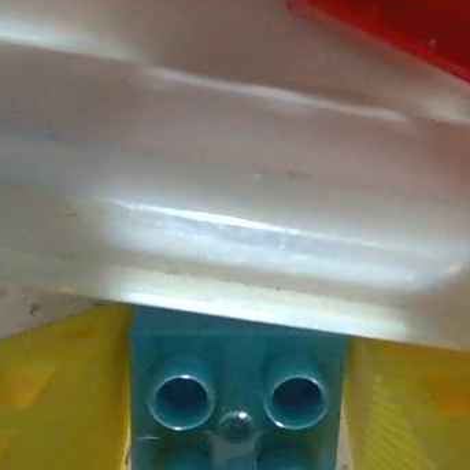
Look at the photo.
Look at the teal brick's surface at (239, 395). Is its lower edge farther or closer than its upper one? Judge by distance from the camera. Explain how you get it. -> Normal (right, down, forward): [0.04, 0.31, -0.95]
Result: farther
